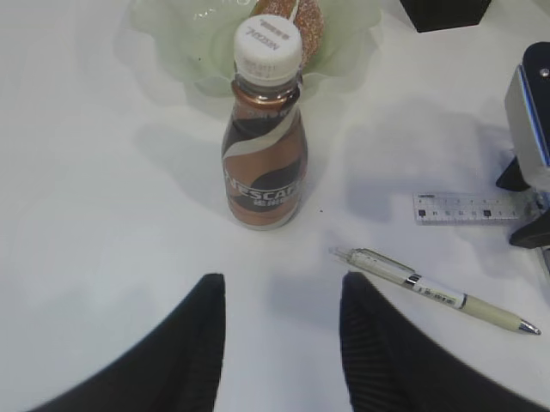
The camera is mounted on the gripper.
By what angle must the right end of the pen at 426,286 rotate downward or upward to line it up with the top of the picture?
Turn it up by 23 deg.

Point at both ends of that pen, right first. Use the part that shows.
540,335 and 331,245

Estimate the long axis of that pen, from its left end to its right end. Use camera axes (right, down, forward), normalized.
(0.91, 0.38, -0.17)

